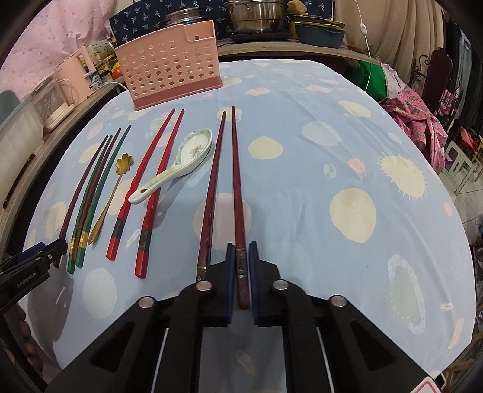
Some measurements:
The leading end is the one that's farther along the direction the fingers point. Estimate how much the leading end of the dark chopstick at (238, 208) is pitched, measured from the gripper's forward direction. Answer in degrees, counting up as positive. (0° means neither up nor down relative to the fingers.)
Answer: 40
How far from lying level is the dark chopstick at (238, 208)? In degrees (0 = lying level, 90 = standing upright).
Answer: 1 degree
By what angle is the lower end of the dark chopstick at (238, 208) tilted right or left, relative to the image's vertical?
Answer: 3 degrees right
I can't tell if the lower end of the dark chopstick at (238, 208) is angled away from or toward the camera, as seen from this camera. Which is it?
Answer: toward the camera
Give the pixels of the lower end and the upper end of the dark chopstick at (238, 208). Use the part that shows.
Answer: (244, 309) and (233, 106)
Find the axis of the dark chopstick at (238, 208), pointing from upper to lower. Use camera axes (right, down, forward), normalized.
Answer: [0.06, 0.80, -0.60]
